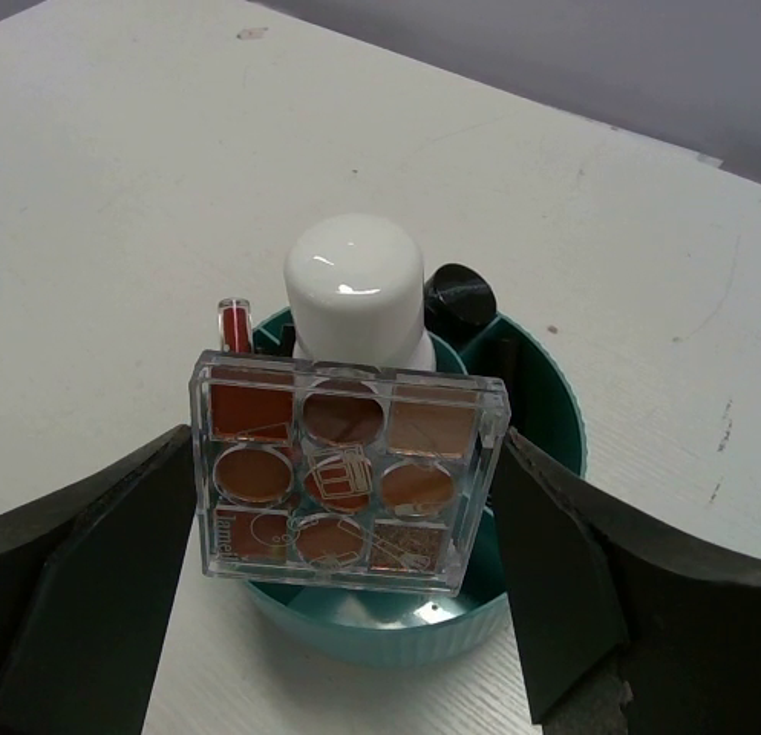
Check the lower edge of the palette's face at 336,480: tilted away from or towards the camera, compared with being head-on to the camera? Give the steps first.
Normal (right, down, forward): x=0.01, y=0.43, z=-0.90
Result: Away from the camera.
